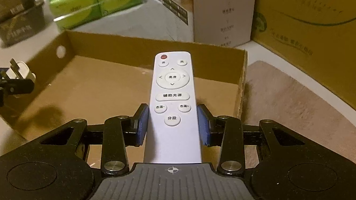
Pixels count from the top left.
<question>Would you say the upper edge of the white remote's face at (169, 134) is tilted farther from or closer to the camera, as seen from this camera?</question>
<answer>farther from the camera</answer>
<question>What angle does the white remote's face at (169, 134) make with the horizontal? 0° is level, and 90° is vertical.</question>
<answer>9 degrees</answer>
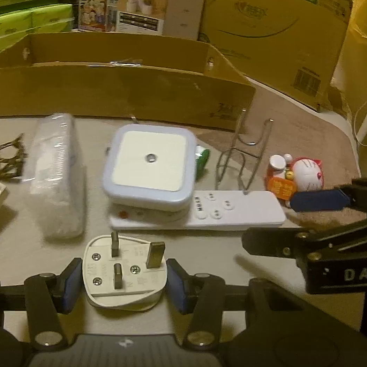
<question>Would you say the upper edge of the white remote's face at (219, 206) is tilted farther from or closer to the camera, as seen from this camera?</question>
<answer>farther from the camera</answer>
